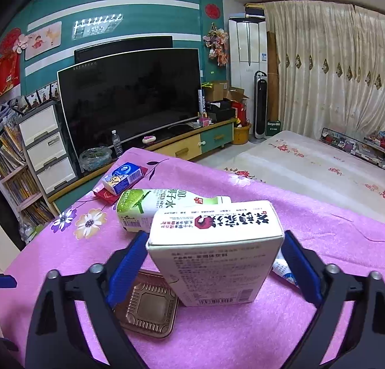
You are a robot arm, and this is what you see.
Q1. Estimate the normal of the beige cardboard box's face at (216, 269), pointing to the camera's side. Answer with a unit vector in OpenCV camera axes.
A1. (-0.04, 0.56, -0.83)

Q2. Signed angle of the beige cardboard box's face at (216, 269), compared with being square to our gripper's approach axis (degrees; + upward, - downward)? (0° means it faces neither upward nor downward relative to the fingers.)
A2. -20

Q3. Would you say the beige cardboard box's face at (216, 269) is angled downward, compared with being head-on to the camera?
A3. yes

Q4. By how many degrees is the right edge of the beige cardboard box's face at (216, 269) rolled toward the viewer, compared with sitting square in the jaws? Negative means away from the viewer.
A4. -4

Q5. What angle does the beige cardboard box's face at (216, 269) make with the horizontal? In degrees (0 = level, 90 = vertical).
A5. 88°

